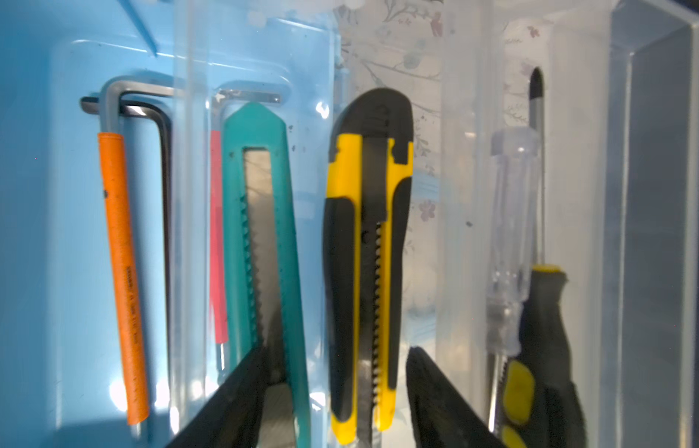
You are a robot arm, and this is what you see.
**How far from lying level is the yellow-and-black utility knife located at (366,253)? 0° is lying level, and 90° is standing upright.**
3°.

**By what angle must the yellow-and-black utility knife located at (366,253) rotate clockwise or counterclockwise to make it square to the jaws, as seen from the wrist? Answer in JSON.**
{"turn": "CCW", "degrees": 2}

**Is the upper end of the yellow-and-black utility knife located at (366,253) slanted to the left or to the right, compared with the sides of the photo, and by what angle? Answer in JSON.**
{"direction": "right", "degrees": 2}

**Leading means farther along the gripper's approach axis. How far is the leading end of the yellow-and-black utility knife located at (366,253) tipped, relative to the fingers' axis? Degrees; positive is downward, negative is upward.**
-66

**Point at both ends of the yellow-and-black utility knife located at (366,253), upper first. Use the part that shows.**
(372,88) and (358,447)

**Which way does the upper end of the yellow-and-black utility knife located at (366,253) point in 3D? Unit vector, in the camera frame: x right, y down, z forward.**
x=0.04, y=-1.00, z=-0.07

